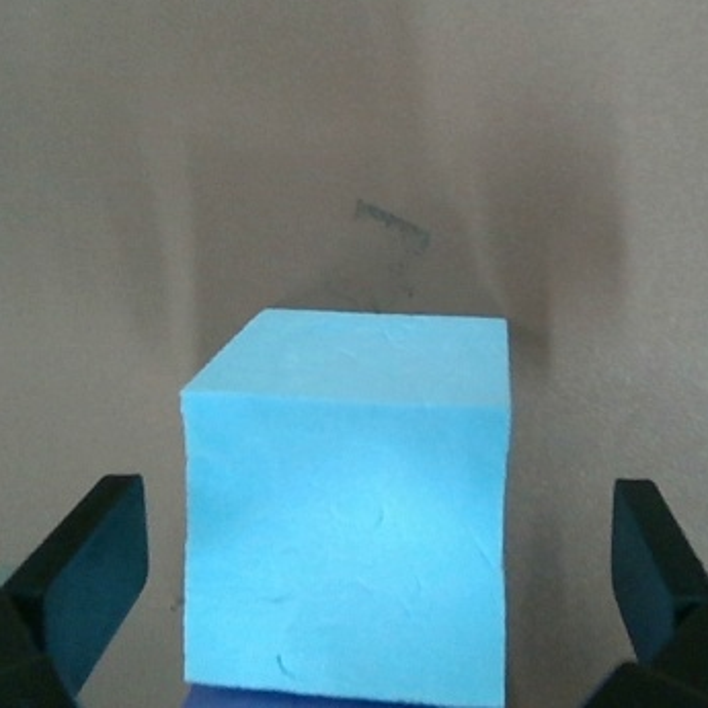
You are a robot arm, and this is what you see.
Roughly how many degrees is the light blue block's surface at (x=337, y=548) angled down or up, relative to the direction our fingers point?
2 deg down.
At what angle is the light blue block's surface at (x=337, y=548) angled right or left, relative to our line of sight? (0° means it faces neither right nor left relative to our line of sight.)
10 deg left.
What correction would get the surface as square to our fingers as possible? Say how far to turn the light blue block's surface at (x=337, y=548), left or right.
Turn it 3 deg right.
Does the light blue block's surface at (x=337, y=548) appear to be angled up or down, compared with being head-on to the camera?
Down.
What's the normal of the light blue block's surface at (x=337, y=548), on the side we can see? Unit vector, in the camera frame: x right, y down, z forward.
(-0.15, 0.27, -0.95)
